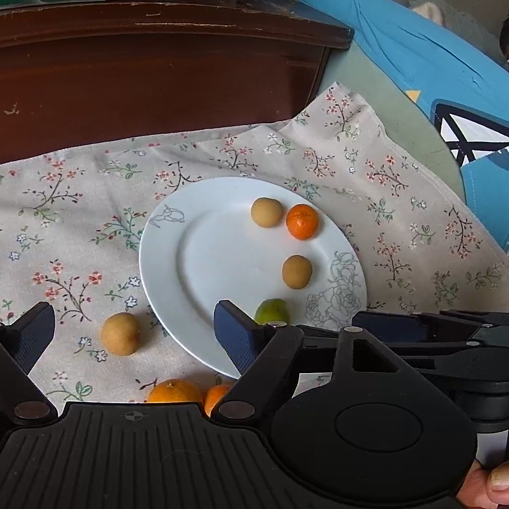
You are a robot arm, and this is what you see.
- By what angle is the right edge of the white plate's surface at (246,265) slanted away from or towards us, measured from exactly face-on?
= Away from us by 22 degrees.
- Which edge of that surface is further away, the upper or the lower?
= The upper edge.
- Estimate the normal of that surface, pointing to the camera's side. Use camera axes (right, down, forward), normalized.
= [0.32, -0.57, -0.75]
